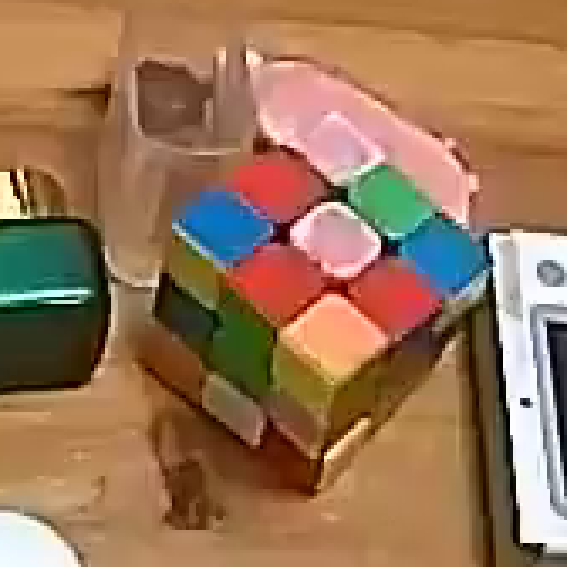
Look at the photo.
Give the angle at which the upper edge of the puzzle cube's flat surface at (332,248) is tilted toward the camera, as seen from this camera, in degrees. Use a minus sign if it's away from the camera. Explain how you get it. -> Normal (right, down, forward): x=0.18, y=-0.53, z=-0.83
Result: -34
